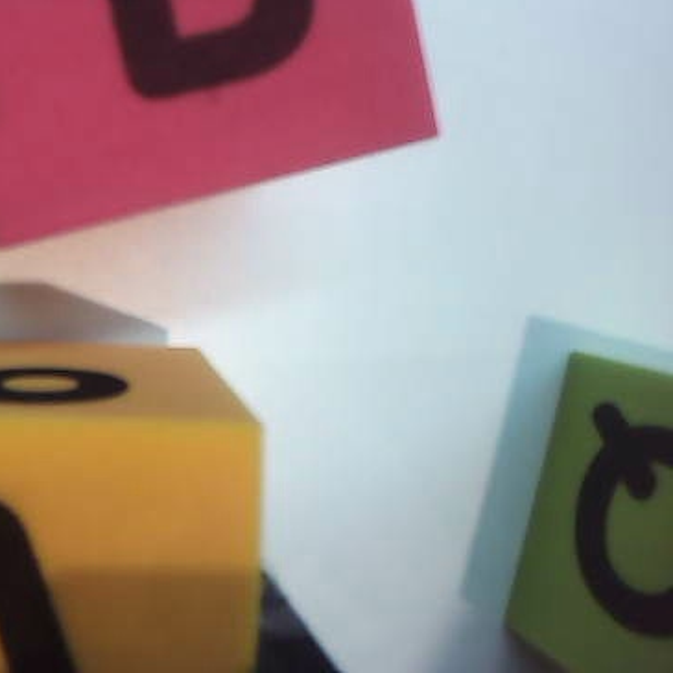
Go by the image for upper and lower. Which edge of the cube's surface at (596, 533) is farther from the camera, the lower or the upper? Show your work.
Normal (right, down, forward): (-0.85, -0.21, -0.48)
Result: the upper edge
